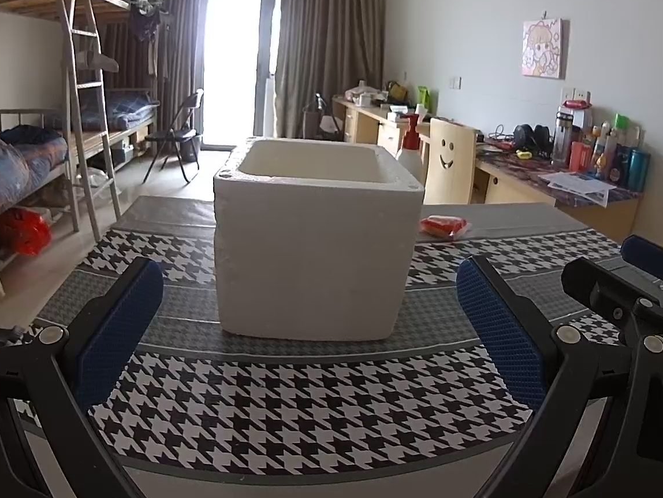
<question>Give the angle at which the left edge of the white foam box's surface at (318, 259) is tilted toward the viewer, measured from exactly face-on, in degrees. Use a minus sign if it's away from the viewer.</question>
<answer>3</answer>
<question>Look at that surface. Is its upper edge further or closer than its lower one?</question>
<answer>closer</answer>
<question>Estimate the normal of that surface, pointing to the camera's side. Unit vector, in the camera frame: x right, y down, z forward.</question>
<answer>x=0.08, y=0.48, z=-0.87</answer>
